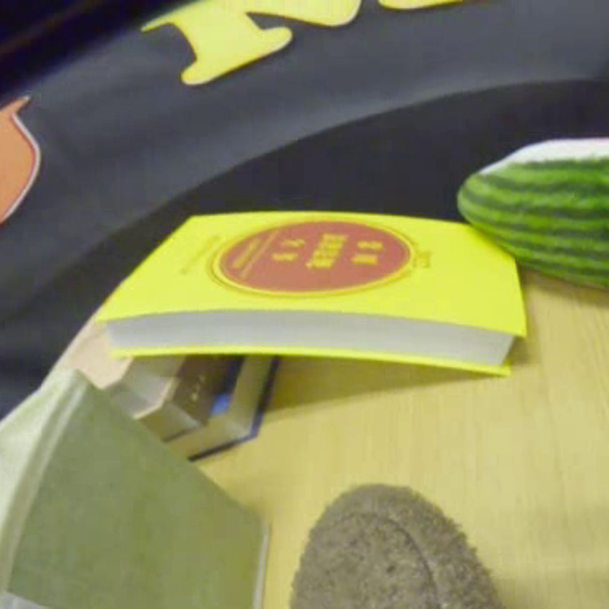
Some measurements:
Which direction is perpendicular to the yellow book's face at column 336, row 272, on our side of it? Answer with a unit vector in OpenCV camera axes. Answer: x=-0.01, y=-0.82, z=-0.57
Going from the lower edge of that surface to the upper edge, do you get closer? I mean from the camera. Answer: No.
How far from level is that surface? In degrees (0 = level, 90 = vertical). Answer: 28 deg.
